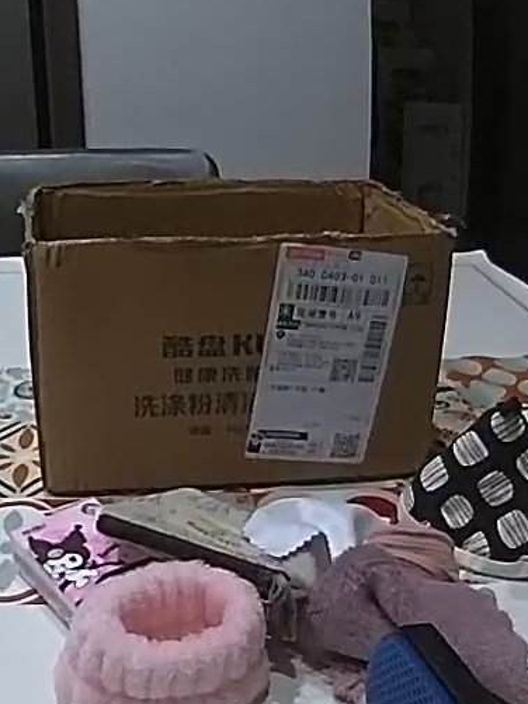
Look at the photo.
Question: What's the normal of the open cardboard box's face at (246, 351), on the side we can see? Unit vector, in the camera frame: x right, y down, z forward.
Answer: x=0.21, y=0.40, z=-0.89

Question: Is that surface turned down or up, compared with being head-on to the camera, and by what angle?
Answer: 24° down

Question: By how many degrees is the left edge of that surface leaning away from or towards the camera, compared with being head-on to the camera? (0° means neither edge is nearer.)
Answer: 12° towards the camera

